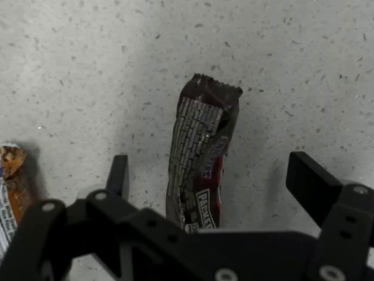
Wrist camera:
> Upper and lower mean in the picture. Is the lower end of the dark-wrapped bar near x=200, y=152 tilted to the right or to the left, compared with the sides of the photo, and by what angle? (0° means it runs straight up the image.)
Left by 8°
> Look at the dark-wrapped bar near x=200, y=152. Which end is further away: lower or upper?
Lower
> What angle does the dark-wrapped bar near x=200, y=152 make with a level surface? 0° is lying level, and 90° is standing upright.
2°
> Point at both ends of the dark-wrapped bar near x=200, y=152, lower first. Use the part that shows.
x=189, y=231 and x=211, y=75
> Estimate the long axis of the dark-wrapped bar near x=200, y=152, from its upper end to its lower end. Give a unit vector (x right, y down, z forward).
x=-0.12, y=0.95, z=0.29
